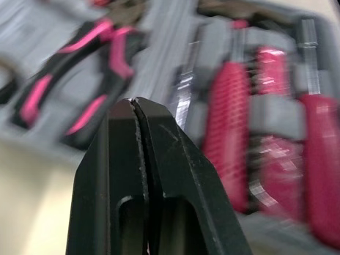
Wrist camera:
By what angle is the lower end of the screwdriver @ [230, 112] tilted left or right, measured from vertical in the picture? Left by 4 deg
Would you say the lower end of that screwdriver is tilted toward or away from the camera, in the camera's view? Toward the camera
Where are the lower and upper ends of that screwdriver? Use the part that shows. [223, 208] and [236, 20]
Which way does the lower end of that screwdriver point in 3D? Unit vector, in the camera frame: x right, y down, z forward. (-0.20, 0.80, -0.56)
